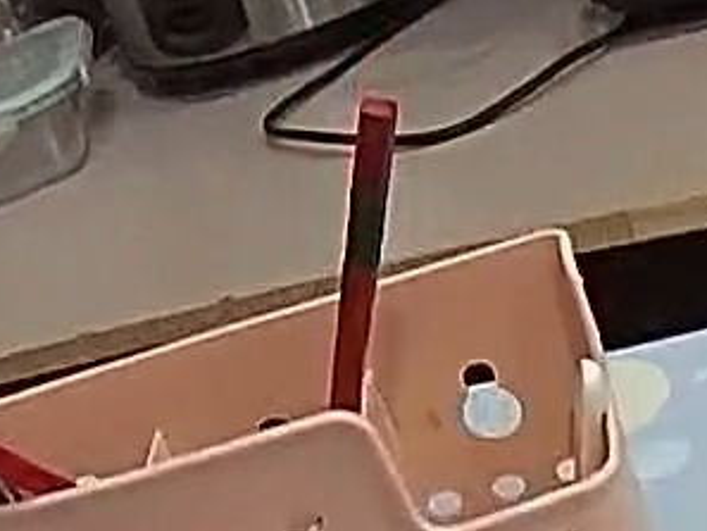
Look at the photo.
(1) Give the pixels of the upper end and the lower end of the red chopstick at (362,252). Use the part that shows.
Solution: (381,94) and (343,411)
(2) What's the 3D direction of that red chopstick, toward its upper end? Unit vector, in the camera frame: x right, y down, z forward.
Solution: (0.10, -0.83, -0.55)
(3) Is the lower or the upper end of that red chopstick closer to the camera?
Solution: upper
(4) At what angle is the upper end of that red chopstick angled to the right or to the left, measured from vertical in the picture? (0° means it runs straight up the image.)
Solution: 7° right
